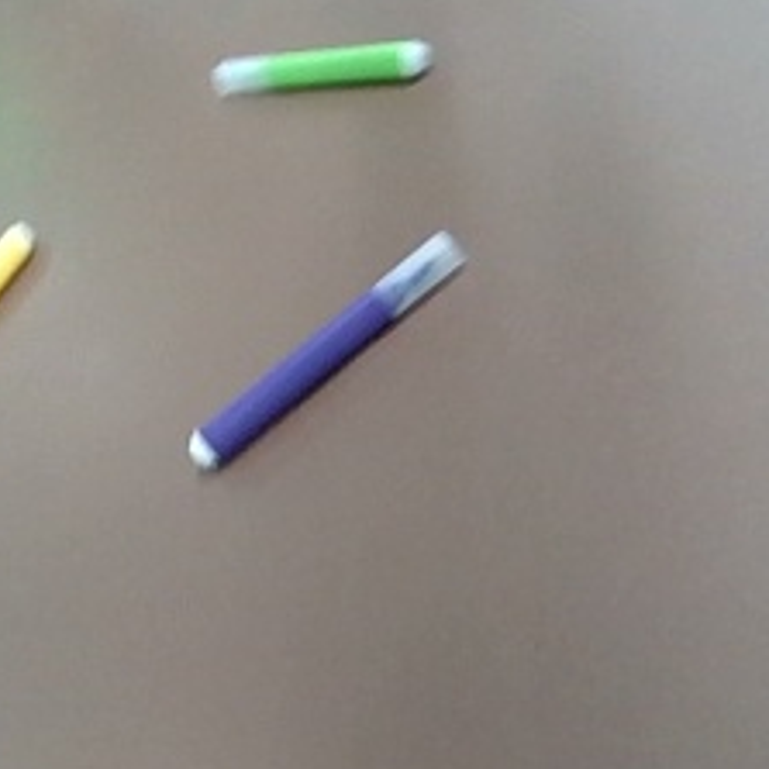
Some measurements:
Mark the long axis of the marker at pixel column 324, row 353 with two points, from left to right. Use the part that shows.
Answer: column 194, row 462 and column 455, row 243
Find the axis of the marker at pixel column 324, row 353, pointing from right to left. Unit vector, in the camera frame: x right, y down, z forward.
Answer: x=-0.76, y=0.64, z=-0.09
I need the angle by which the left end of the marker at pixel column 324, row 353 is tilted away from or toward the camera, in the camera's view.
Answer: toward by 4°
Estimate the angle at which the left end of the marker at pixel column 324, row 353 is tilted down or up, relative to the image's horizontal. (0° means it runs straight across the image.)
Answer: down by 40°
